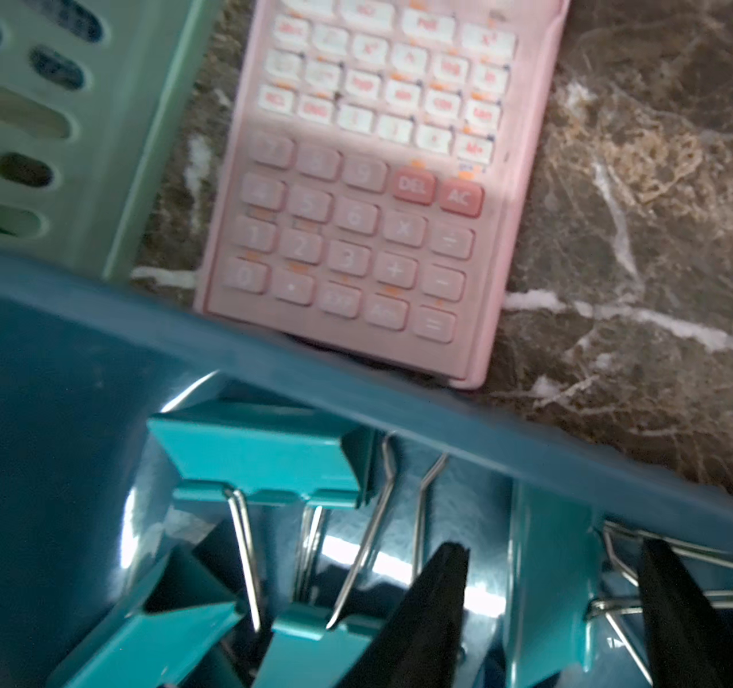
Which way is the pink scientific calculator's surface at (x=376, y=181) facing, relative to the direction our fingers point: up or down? Up.
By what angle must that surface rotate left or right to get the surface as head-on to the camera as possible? Turn it 24 degrees right.
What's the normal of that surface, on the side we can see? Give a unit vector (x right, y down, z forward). [-0.43, 0.03, -0.90]
